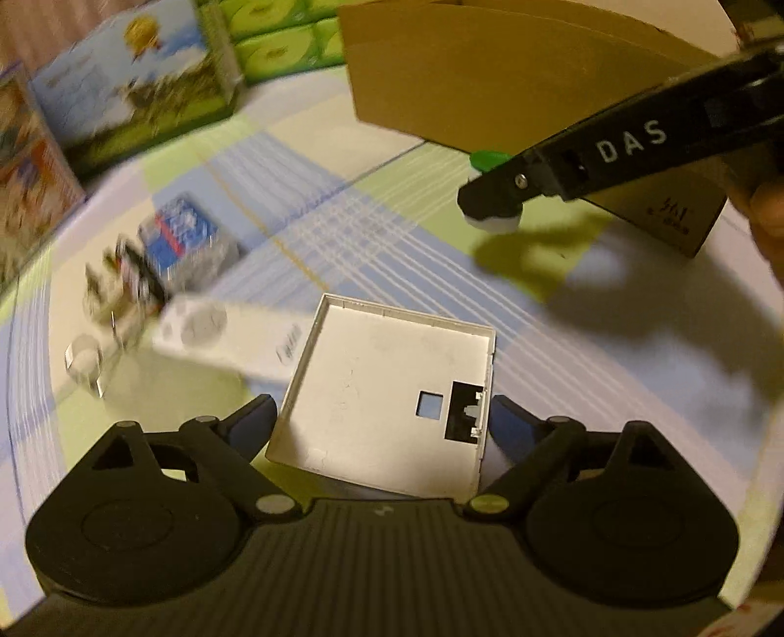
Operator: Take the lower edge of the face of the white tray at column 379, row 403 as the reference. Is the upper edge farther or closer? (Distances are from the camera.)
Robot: farther
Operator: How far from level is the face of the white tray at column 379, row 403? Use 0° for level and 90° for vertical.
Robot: 5 degrees
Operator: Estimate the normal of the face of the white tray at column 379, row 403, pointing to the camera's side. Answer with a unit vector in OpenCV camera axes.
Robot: x=0.00, y=-0.53, z=-0.85
